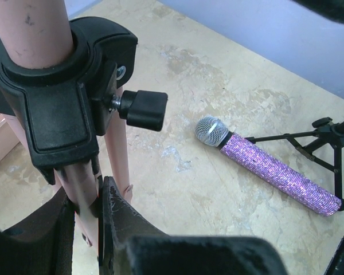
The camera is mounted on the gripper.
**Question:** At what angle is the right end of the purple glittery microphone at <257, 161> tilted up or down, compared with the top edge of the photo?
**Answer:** Down by 33 degrees

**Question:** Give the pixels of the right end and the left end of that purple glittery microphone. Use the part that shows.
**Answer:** <335, 212> and <198, 122>

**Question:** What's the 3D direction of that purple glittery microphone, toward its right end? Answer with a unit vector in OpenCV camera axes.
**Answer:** (0.81, 0.58, -0.07)

